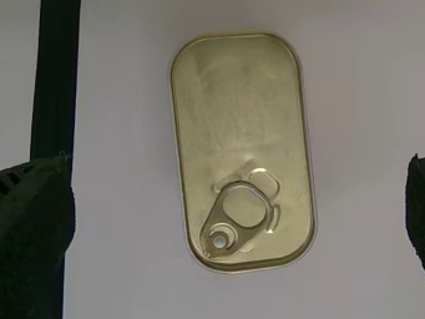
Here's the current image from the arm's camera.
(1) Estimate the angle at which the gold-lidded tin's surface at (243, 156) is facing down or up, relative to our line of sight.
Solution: down by 3 deg
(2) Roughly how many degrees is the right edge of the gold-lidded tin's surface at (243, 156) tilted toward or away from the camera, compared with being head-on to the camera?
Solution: away from the camera by 4 deg
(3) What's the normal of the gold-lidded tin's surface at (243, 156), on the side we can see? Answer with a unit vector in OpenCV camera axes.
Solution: x=0.01, y=0.06, z=-1.00
